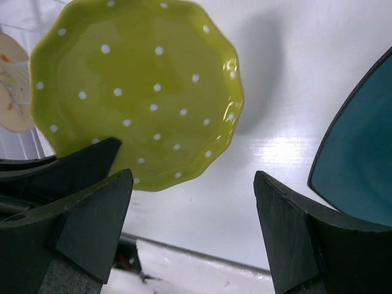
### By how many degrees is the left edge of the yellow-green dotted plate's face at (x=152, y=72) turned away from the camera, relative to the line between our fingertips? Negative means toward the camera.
-9

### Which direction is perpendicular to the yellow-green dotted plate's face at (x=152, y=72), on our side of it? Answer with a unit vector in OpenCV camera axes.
(0.12, 0.38, -0.92)

